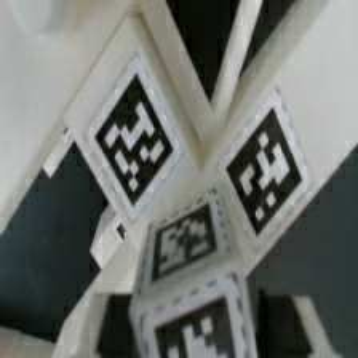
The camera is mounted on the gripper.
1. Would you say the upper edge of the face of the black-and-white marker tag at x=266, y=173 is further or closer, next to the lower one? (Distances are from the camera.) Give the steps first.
Normal (right, down, forward): x=-0.01, y=0.33, z=-0.94
Result: Closer
